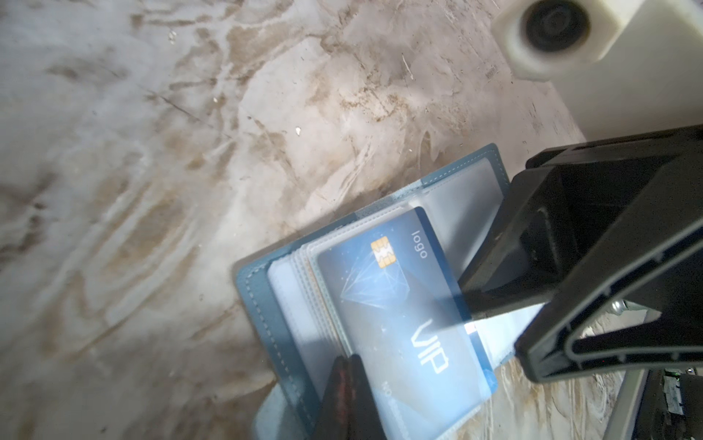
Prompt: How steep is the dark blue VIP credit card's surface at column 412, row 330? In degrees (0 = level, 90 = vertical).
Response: 16 degrees

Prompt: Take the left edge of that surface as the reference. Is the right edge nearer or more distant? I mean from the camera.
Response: More distant

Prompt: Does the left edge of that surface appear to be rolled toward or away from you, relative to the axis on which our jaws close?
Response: Toward me

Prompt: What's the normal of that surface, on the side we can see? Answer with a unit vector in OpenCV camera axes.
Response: (0.28, -0.17, -0.95)

